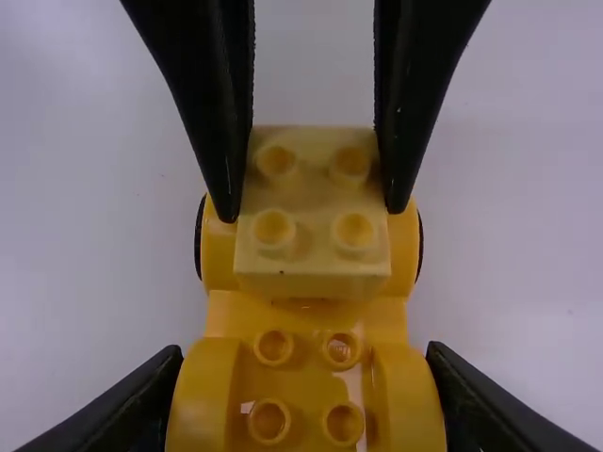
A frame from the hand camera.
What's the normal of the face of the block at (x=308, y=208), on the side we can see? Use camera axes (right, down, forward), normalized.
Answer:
[-0.03, -0.41, -0.91]
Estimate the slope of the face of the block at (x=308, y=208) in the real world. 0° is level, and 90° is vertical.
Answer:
6 degrees
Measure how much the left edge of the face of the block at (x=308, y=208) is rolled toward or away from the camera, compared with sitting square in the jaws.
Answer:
1 degree away from the camera
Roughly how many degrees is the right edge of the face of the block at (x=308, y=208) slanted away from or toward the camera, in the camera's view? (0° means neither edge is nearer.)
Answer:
1 degree toward the camera
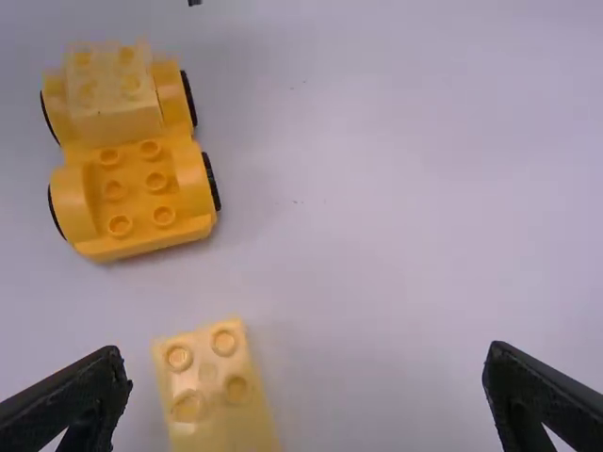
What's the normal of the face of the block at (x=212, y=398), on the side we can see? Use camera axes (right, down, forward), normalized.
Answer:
[0.21, -0.39, -0.89]
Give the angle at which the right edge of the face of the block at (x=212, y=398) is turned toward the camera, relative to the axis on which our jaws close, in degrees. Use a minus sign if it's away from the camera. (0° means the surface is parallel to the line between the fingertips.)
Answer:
-13
